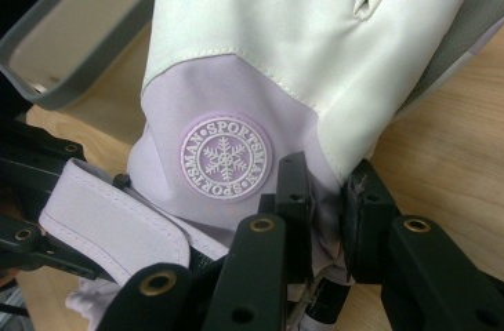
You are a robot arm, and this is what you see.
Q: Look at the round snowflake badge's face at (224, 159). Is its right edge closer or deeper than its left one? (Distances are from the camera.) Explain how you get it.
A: Normal (right, down, forward): (-0.12, 0.29, -0.95)
Result: closer
